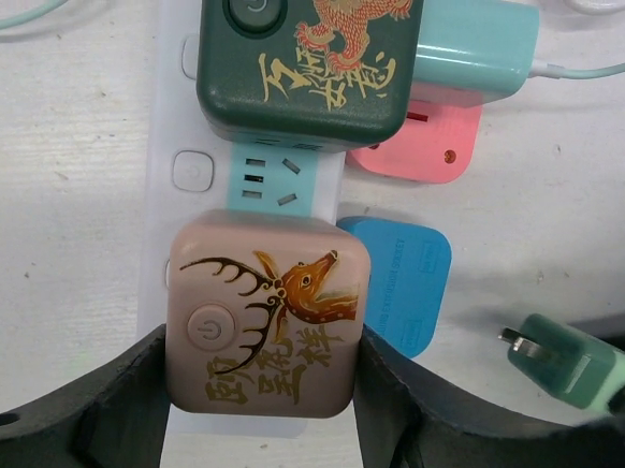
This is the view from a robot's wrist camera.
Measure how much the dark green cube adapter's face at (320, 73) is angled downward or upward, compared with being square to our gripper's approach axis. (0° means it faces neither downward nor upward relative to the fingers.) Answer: Upward by 37°.
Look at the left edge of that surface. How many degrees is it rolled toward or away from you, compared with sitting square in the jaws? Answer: Toward me by 7°.
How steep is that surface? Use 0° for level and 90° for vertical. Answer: 3°.
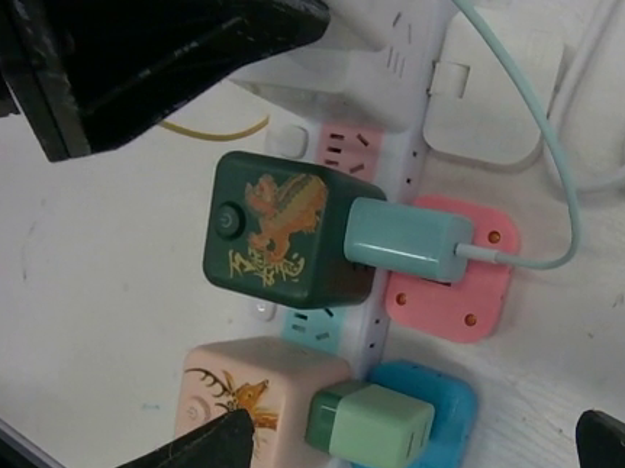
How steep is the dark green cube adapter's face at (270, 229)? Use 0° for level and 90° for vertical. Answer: 2°.
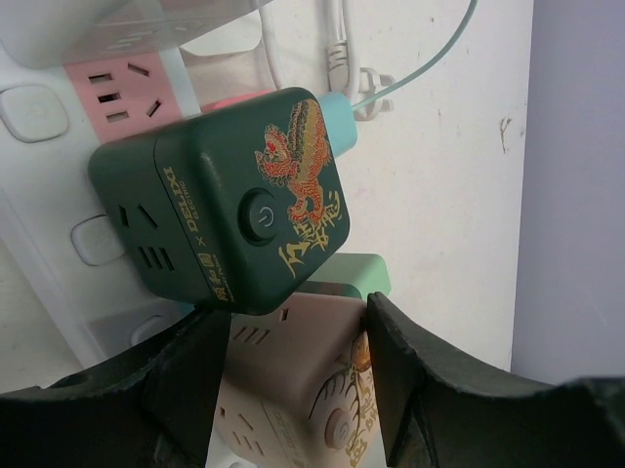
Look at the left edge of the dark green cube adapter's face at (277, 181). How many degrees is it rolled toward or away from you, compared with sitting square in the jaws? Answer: Toward me by 48°.
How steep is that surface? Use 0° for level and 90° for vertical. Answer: 5°.
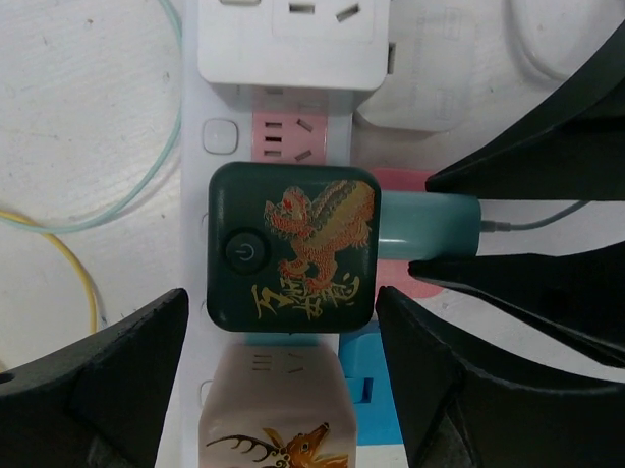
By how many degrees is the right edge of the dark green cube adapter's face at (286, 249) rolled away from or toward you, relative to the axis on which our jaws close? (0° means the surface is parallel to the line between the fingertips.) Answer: Away from me by 2°.
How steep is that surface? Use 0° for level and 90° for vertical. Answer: 1°.
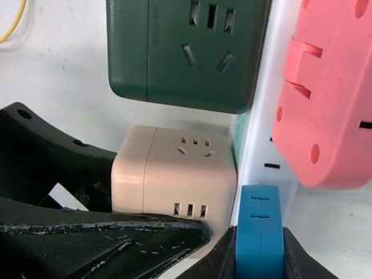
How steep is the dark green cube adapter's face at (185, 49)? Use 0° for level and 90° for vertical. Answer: 25°.
